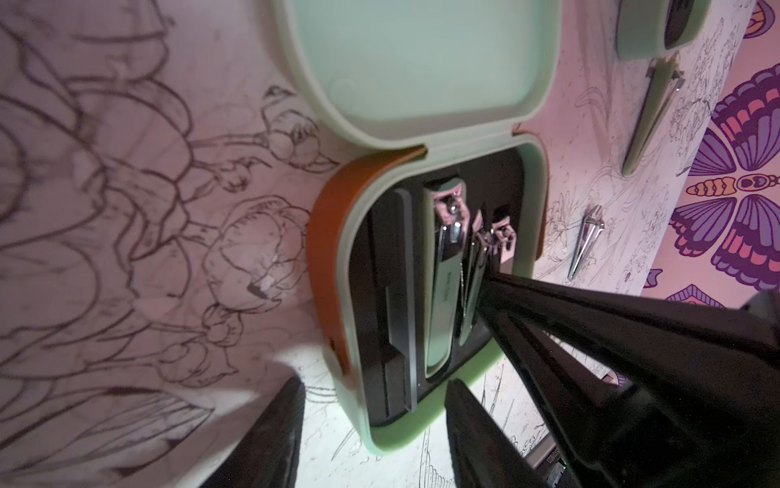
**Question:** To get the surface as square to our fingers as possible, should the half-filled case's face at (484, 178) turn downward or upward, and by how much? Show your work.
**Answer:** Normal (right, down, forward): (0.59, 0.30, -0.75)
Fingers: (-0.04, -0.46, 0.88)
Result: Turn it 6° downward.

